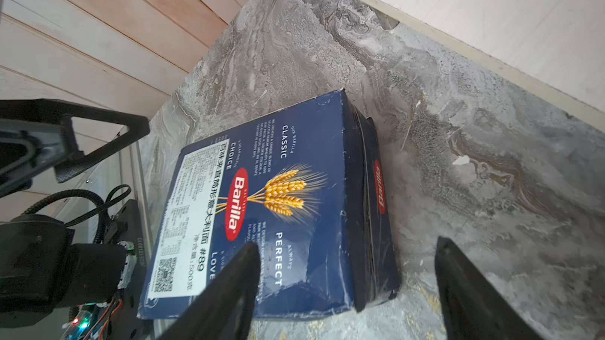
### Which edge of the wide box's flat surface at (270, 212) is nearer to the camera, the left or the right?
The right edge

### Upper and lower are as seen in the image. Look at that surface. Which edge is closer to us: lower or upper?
The lower edge

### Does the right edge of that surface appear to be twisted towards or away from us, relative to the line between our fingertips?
Towards us

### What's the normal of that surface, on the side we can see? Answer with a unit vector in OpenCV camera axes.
(-0.56, -0.27, -0.78)

